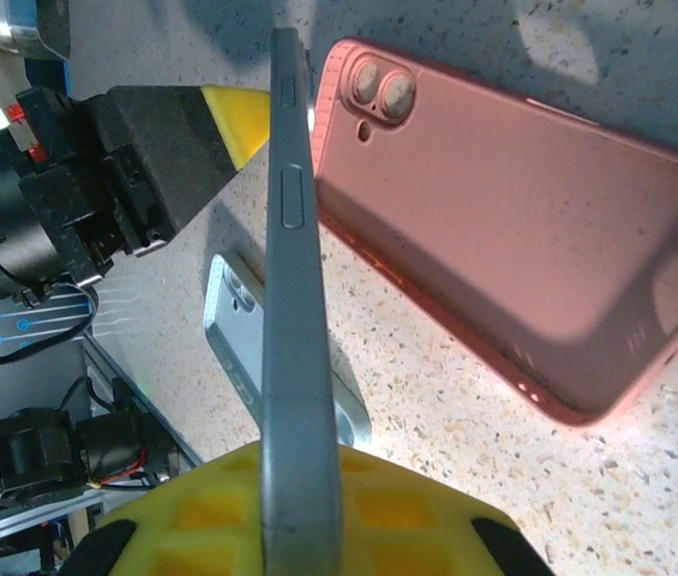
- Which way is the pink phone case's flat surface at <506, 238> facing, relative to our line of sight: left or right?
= left
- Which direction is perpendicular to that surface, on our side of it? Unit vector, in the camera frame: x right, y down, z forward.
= [-0.76, 0.12, -0.64]
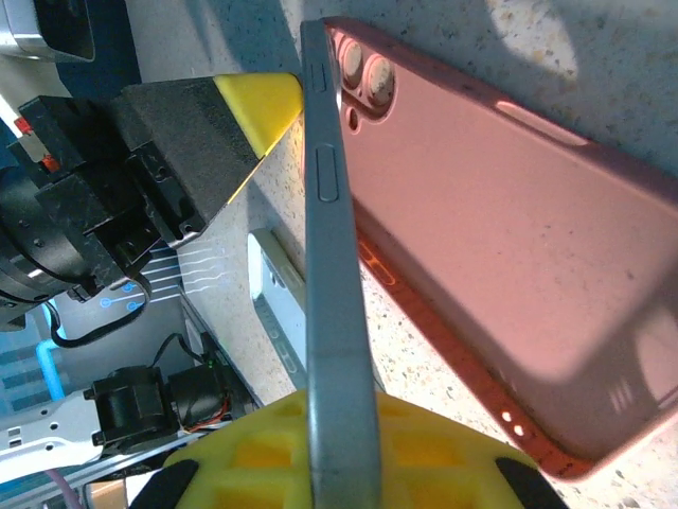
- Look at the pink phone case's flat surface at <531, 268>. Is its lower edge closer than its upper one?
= nope
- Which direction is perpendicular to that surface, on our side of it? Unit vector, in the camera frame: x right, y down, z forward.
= [-0.86, 0.26, -0.44]
